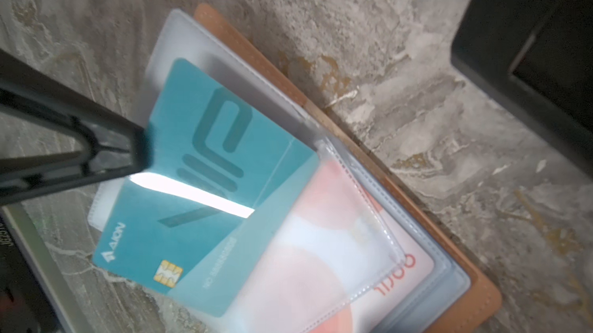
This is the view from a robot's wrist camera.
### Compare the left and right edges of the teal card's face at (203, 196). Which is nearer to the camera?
The right edge.

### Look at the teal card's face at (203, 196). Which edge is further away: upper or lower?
The lower edge.

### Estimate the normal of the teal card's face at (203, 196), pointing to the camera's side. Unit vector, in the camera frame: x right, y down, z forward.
(-0.10, 0.22, -0.97)

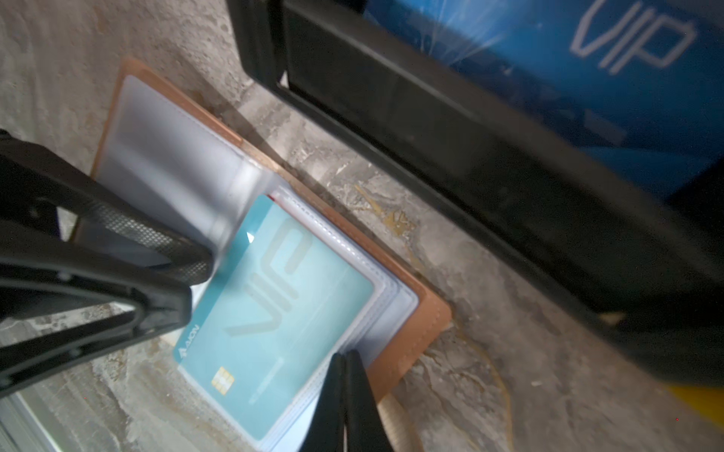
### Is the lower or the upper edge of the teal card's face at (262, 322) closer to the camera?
The upper edge.

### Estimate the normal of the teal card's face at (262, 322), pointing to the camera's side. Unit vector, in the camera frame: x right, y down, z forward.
(-0.17, 0.10, -0.98)

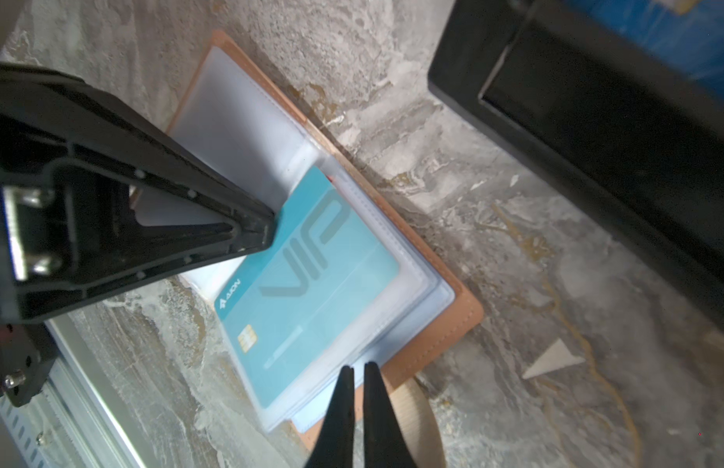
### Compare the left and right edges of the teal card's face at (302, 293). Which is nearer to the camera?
The right edge.

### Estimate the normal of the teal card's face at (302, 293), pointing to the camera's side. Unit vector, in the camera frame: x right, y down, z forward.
(-0.34, -0.03, -0.94)

